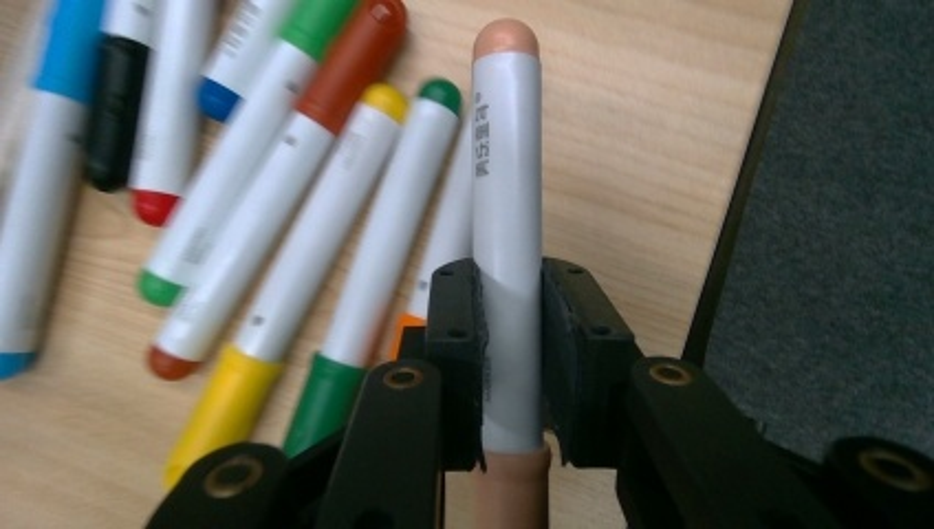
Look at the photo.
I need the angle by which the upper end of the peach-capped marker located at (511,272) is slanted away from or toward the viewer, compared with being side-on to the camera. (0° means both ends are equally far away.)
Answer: 1 degree away
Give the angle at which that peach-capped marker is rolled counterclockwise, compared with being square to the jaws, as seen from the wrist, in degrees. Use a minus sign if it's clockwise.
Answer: 0
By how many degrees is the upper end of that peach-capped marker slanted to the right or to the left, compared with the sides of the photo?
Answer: 0 degrees
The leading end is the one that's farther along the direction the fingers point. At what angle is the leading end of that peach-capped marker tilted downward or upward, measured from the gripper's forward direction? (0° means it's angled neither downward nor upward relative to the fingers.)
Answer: 70 degrees up
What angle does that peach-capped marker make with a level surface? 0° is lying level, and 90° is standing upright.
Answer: 3 degrees
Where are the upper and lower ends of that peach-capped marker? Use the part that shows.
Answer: (509,20) and (511,528)
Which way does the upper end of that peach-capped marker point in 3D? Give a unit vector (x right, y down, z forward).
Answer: (0.00, -1.00, 0.03)
